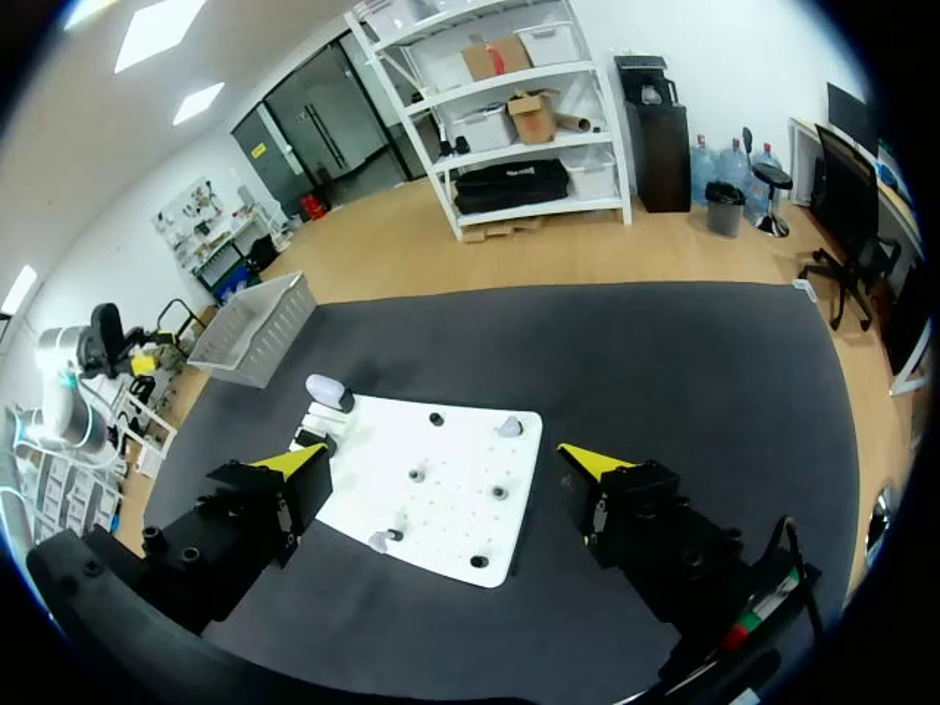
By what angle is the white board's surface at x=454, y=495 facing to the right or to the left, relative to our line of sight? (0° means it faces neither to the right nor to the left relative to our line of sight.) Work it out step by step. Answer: Normal (right, down, forward): [-0.32, -0.61, -0.73]
Result: left by 21 degrees
